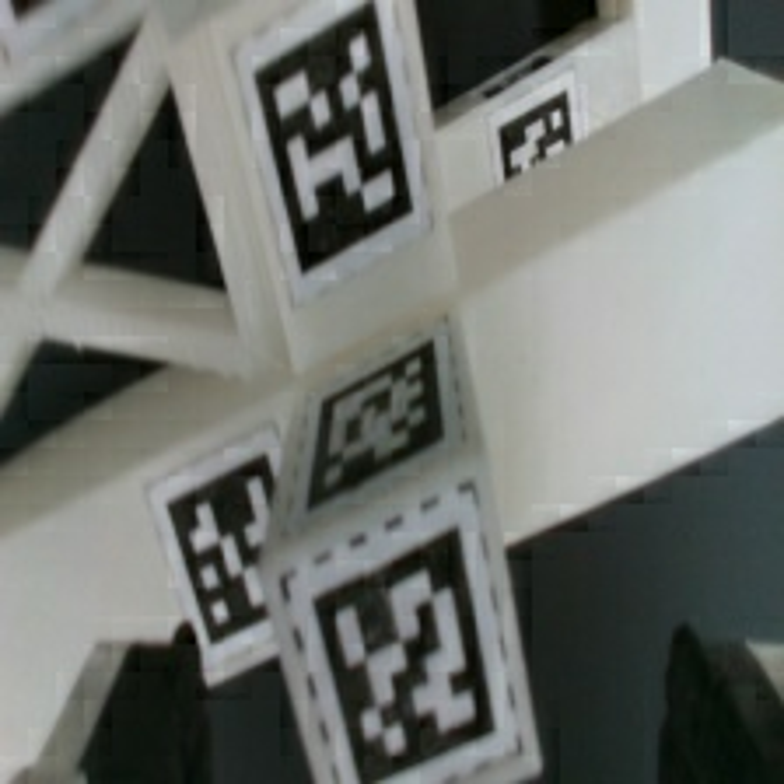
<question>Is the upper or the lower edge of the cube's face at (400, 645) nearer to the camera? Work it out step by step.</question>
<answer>Normal (right, down, forward): (0.02, 0.41, -0.91)
Result: The upper edge.</answer>
